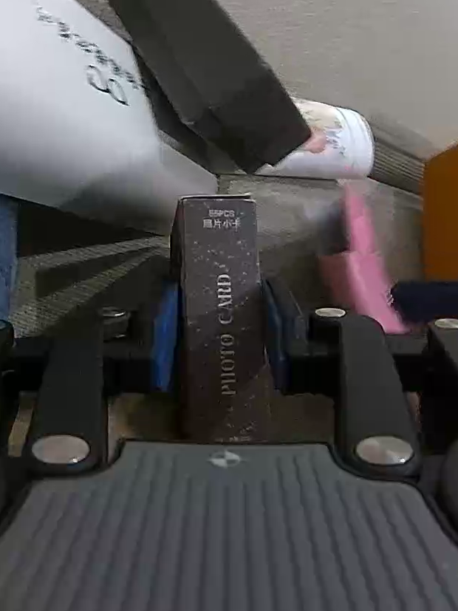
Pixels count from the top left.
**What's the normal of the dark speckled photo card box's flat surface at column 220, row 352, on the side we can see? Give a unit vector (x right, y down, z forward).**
x=0.15, y=-0.15, z=-0.98

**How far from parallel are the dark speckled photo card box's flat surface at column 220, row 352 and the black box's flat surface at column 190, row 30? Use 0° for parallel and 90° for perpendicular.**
29°

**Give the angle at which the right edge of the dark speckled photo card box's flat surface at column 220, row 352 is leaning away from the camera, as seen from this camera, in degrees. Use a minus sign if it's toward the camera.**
8

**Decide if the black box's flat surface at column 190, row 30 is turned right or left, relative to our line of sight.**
left

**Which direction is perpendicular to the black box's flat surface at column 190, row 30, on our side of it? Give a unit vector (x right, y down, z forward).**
x=-0.33, y=0.00, z=-0.95

